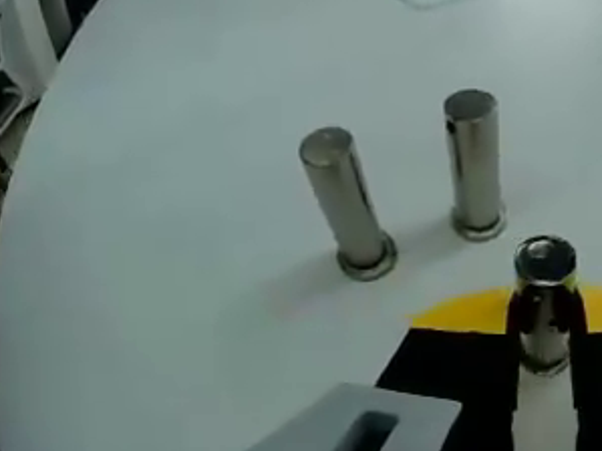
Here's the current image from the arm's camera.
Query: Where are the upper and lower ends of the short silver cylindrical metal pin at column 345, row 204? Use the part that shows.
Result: column 319, row 128 and column 375, row 277
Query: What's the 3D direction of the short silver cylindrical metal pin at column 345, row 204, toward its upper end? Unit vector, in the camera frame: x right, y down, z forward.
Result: [-0.32, -0.65, -0.68]
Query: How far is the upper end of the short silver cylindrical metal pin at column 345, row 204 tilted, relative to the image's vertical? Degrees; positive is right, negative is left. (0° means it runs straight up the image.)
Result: -21
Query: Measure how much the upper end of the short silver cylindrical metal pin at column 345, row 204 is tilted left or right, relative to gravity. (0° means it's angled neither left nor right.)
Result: 0°.
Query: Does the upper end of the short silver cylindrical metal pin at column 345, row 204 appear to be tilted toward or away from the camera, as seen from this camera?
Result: Toward the camera.
